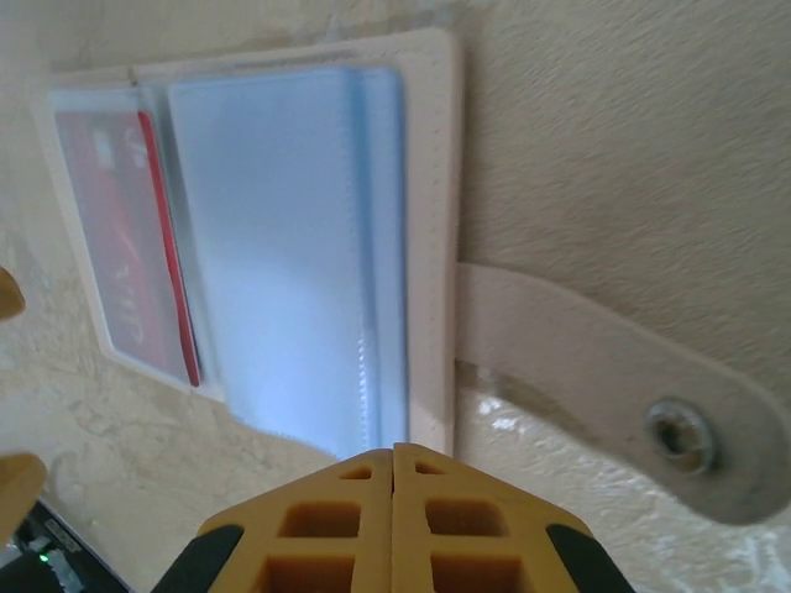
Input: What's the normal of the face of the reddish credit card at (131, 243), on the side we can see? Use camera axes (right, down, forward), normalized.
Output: x=-0.55, y=0.31, z=-0.77
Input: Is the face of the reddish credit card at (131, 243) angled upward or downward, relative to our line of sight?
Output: Downward
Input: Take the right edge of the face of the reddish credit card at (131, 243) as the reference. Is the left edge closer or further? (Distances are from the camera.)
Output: Further
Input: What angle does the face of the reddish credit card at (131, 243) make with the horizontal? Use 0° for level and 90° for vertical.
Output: 1 degree
